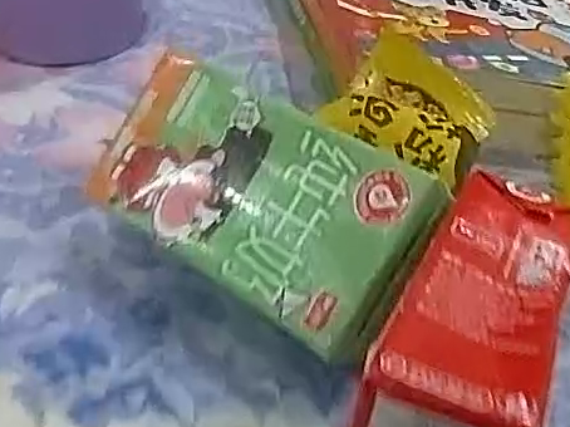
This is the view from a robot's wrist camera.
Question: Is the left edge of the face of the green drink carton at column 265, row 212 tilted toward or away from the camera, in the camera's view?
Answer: away

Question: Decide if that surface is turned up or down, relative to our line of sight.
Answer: up

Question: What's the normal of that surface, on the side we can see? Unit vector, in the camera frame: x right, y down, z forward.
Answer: [-0.35, -0.27, -0.90]

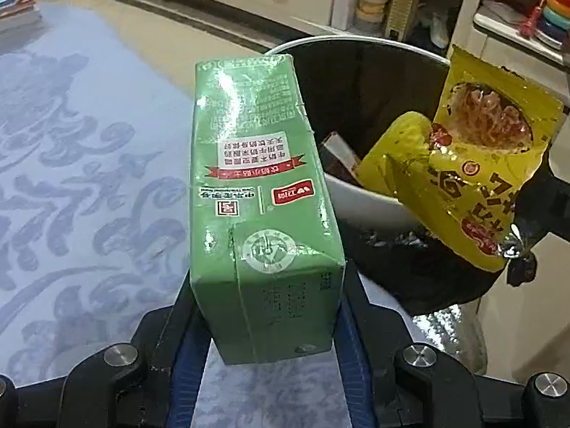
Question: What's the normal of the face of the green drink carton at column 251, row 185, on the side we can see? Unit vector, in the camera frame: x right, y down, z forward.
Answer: [-0.04, -0.58, -0.81]

